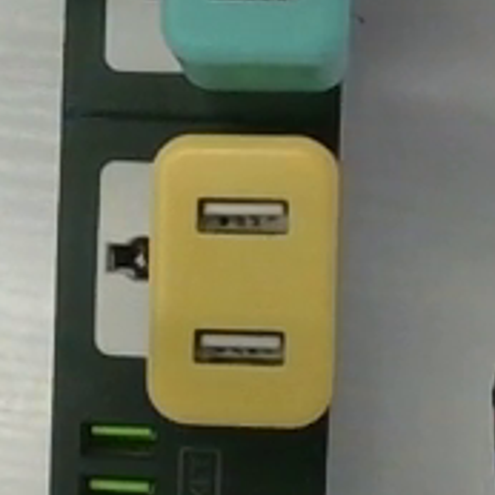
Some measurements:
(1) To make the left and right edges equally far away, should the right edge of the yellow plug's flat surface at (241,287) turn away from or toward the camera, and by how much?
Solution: turn it 4 deg away from the camera
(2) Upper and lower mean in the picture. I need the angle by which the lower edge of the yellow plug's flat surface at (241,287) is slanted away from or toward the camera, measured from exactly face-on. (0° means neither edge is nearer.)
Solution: 4 deg away from the camera
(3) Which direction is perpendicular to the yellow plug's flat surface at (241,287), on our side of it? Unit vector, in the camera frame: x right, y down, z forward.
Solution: x=-0.06, y=0.04, z=-1.00
